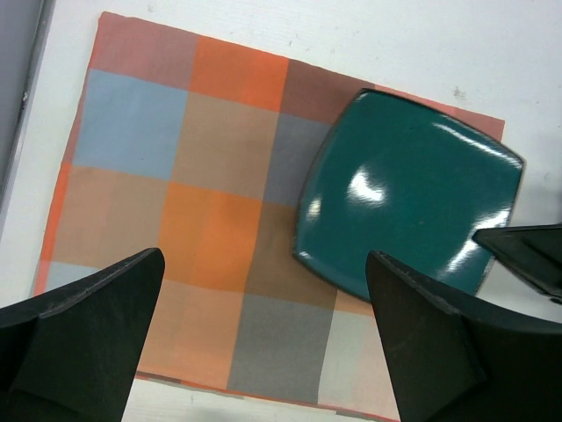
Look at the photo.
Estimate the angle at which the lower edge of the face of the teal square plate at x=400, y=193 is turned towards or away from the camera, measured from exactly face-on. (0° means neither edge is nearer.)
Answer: 5° towards the camera
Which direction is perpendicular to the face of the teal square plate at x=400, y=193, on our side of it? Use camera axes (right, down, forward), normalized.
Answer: [-0.03, -0.03, -1.00]
